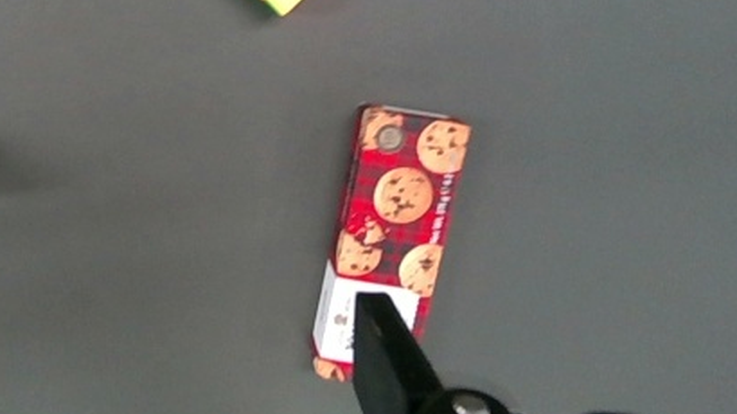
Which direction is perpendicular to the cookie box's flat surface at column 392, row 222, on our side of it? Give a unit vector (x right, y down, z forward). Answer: [0.22, 0.33, -0.92]
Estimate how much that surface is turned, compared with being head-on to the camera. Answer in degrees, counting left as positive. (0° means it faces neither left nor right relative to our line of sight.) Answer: -16
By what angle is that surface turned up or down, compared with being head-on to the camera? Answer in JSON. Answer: {"direction": "down", "degrees": 21}
